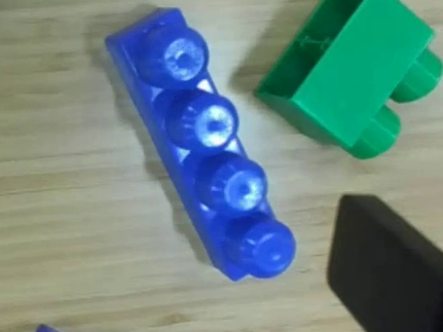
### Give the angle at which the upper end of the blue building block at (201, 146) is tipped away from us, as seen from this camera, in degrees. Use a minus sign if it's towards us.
-24

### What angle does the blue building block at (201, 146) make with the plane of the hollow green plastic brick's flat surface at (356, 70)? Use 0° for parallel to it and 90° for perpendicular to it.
3°

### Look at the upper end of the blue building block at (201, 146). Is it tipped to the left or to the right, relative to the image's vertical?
left

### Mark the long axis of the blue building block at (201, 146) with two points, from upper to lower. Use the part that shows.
(141, 19) and (265, 279)

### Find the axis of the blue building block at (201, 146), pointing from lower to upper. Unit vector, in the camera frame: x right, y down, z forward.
x=-0.37, y=-0.83, z=-0.43

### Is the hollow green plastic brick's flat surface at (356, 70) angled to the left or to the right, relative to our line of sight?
right

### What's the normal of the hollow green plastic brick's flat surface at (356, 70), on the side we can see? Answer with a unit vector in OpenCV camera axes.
x=0.44, y=0.20, z=-0.87

